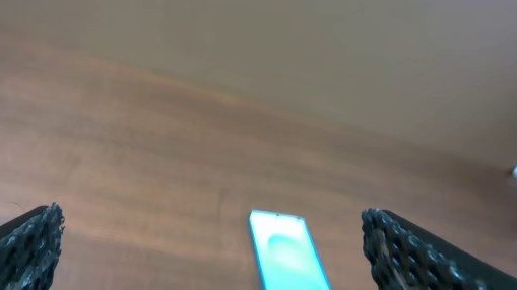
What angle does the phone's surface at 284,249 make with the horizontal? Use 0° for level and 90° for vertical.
3 deg

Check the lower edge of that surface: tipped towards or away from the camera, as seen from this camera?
Towards the camera

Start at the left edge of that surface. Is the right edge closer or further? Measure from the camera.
Further

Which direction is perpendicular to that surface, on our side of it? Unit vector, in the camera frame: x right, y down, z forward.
(0.32, -0.79, -0.52)

